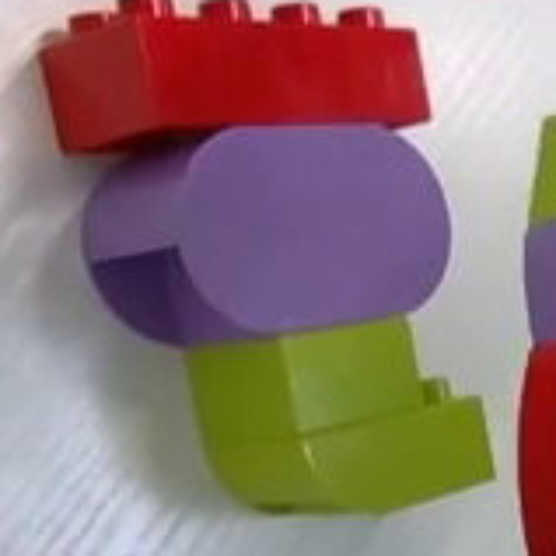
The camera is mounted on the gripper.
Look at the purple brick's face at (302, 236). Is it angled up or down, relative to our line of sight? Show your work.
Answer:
Normal (right, down, forward): (0.54, -0.12, -0.83)
Result: Up.
